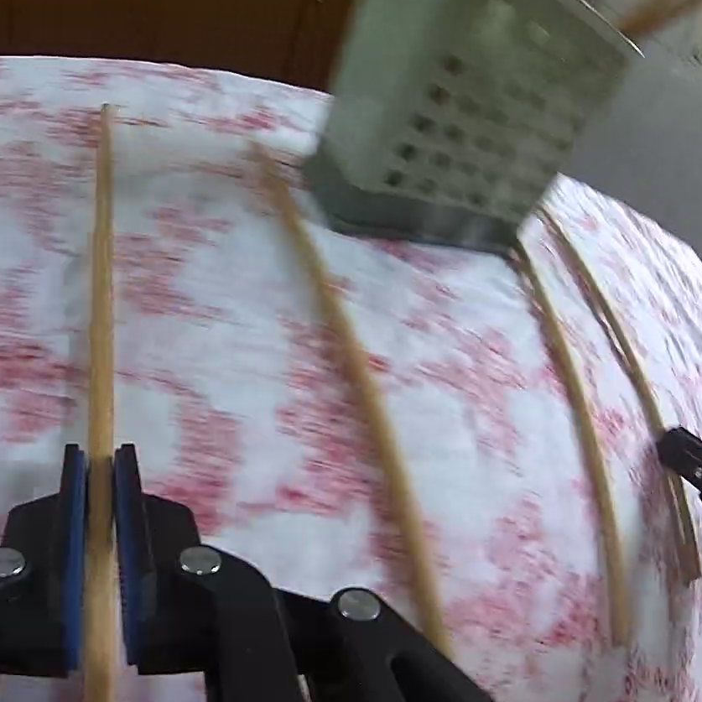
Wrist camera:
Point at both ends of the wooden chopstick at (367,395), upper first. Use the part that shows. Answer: (251,145) and (439,658)
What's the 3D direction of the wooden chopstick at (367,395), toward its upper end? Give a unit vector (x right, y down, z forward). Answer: [-0.35, -0.81, 0.48]
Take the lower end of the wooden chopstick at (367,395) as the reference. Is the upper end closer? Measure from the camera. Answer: no
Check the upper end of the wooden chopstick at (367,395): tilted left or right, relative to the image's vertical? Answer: left
